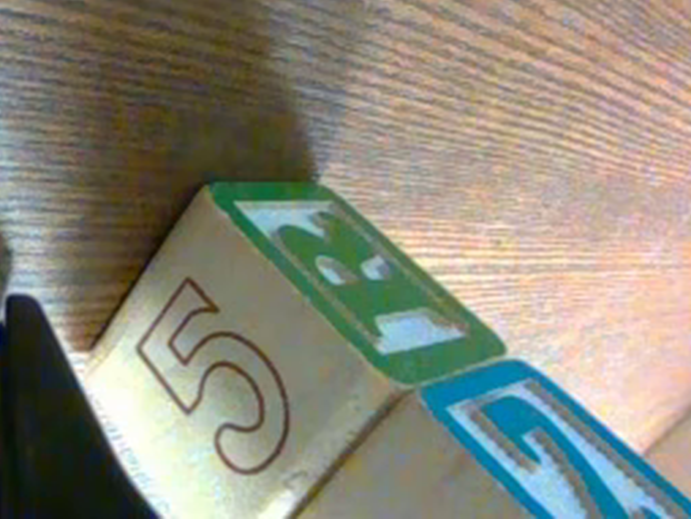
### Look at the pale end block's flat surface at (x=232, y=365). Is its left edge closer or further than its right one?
further

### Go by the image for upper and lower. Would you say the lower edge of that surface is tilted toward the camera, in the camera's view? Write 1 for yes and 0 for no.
0

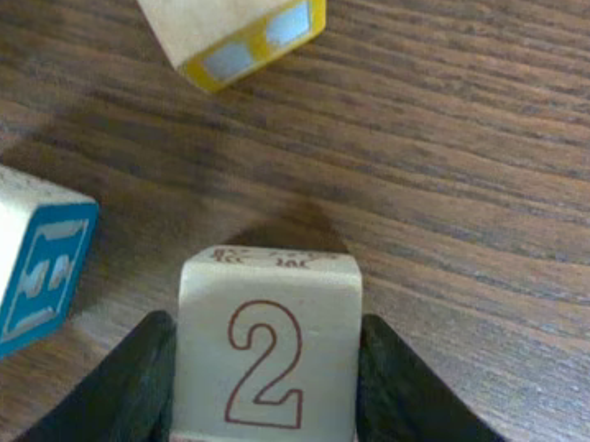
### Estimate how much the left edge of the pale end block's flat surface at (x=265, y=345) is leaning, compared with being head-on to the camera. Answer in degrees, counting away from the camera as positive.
3

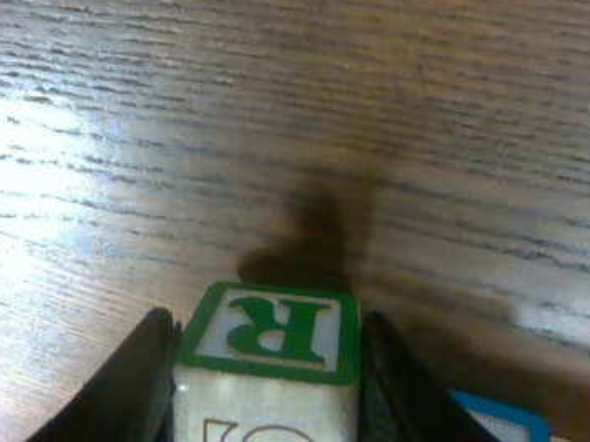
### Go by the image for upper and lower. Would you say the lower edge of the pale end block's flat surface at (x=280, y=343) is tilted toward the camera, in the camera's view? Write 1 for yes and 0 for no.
1

